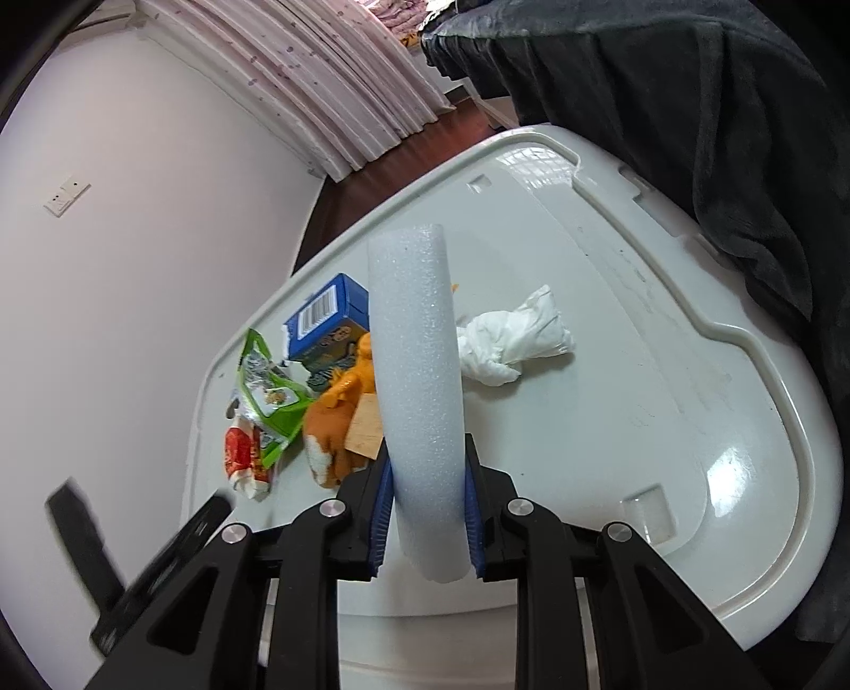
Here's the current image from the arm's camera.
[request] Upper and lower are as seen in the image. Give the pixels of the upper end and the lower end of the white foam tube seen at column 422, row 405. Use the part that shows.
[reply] column 410, row 225 and column 436, row 583
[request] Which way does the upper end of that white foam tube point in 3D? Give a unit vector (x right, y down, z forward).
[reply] (-0.07, -1.00, -0.06)
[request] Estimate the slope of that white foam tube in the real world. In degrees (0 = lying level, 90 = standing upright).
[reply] 33°
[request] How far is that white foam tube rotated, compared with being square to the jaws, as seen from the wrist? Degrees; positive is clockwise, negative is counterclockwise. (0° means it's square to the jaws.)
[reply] -4
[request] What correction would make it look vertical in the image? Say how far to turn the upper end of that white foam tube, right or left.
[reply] Turn it 4° right
